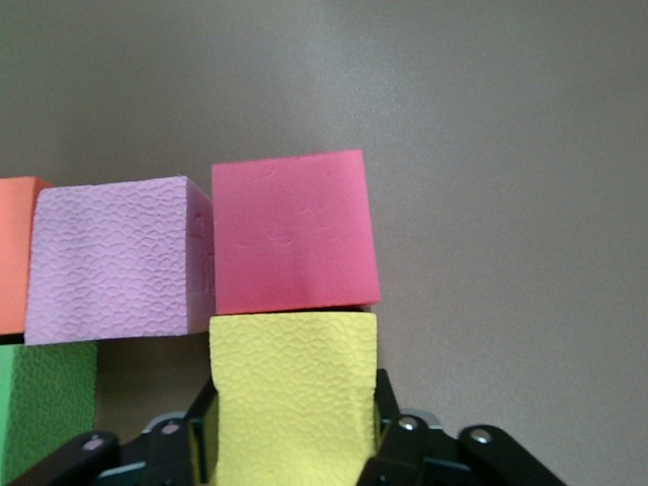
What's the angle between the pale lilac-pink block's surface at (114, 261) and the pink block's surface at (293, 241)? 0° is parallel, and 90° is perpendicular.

1 degree

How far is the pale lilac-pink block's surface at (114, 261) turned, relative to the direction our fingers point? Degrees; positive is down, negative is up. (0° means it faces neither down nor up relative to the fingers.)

-18

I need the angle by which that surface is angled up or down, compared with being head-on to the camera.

10 degrees up

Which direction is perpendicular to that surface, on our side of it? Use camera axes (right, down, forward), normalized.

x=-0.04, y=-0.19, z=-0.98

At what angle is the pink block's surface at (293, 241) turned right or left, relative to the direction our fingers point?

3 degrees left

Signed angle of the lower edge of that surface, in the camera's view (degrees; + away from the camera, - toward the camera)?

-12

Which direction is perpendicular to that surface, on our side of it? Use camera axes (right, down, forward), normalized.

x=-0.05, y=-0.20, z=-0.98

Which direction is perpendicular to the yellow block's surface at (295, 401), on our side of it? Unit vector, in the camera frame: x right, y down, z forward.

x=-0.02, y=-0.06, z=-1.00

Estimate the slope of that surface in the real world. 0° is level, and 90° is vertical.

8 degrees

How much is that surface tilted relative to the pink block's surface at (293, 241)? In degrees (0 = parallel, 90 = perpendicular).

8 degrees

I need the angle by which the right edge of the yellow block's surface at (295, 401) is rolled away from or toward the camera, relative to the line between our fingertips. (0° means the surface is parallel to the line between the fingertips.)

1 degree toward

